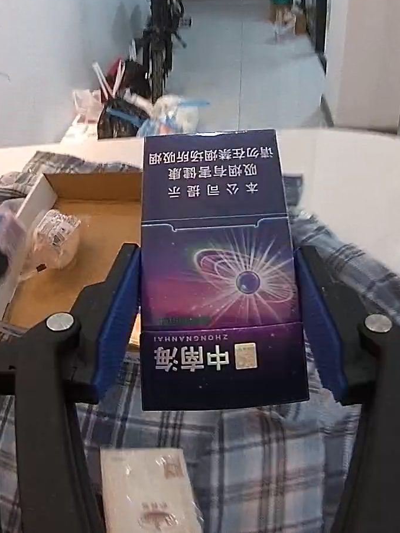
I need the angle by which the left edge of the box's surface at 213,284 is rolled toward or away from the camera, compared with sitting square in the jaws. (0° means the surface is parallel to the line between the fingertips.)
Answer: 2° away
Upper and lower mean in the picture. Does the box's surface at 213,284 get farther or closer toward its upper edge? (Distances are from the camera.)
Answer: Farther
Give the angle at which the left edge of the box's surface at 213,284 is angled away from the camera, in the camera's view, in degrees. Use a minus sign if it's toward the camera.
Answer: 2
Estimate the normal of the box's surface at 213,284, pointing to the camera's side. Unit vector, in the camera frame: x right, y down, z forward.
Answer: x=-0.07, y=-0.24, z=-0.97
